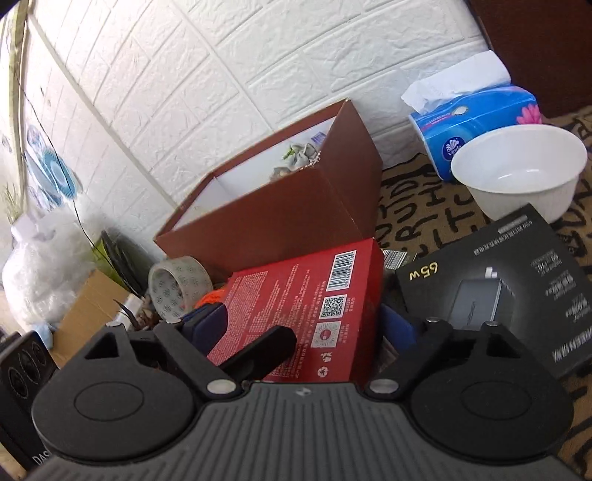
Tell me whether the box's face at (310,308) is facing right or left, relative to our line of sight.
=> left
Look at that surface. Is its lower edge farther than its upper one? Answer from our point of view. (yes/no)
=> no
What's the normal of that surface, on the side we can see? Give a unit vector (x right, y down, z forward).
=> (-0.56, -0.62, -0.55)
